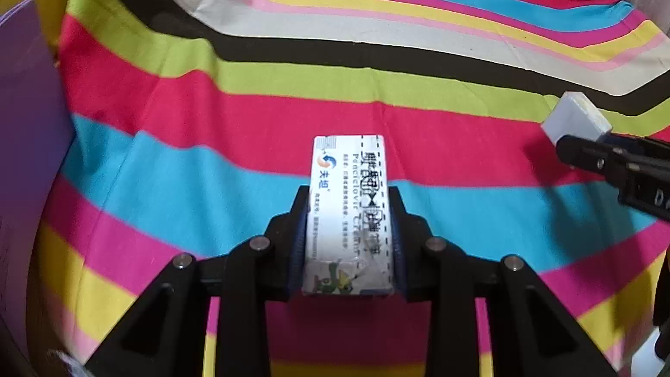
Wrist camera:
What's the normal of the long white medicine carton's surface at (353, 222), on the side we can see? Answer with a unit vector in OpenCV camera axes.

x=-0.06, y=-0.46, z=-0.89

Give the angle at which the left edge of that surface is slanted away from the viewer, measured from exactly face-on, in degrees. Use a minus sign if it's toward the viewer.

0

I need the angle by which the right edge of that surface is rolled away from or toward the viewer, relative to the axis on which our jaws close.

Toward by 2°.

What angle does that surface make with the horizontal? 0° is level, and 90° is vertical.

5°.

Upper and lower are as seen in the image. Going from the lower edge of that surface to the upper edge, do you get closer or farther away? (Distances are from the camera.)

Farther away.

